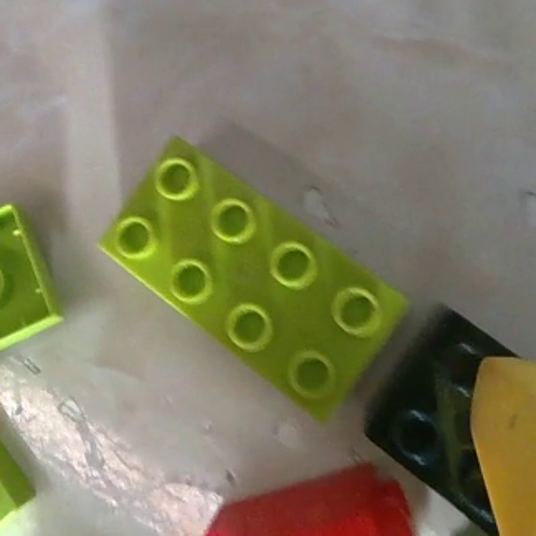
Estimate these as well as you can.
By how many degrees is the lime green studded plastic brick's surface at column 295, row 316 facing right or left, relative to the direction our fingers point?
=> left by 13 deg
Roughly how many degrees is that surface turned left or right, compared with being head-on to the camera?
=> left by 5 deg
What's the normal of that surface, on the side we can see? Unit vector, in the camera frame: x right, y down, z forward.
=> [-0.12, -0.03, -0.99]
